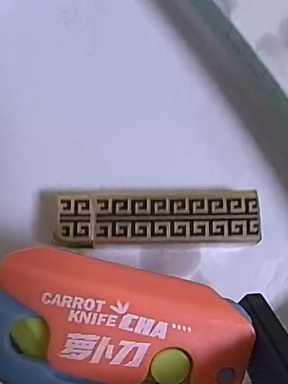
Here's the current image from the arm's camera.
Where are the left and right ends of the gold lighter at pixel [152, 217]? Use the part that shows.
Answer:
[42, 216] and [262, 217]
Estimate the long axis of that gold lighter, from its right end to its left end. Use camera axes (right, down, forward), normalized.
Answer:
(-1.00, 0.00, 0.00)
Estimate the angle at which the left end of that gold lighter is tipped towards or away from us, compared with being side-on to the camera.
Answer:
1° towards us
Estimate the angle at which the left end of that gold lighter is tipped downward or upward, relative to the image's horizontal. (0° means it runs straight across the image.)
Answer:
0°
